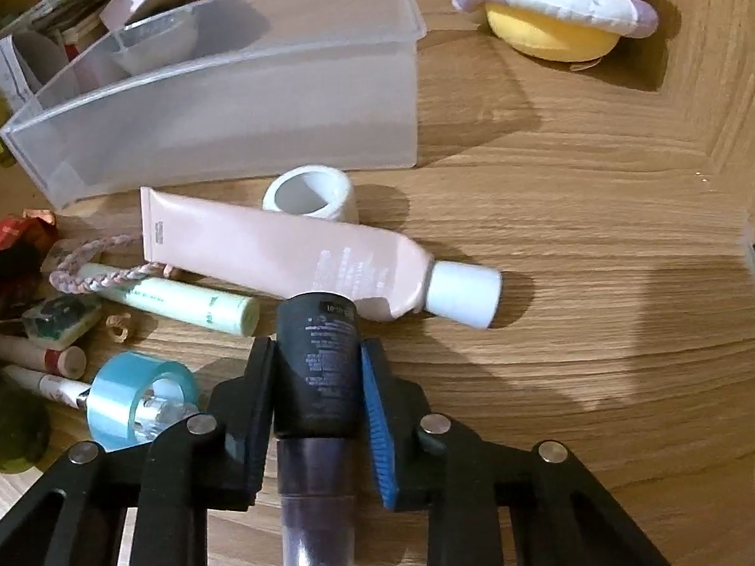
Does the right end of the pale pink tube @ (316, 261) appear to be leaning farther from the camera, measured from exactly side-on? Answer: no
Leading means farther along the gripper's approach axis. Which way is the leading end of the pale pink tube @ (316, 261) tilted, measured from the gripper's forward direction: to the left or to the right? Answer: to the left
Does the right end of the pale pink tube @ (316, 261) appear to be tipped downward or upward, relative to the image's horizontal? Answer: downward
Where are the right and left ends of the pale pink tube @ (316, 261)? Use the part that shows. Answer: (498, 302) and (134, 219)
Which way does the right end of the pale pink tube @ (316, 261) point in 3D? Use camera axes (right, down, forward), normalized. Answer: x=0.97, y=0.22, z=-0.09
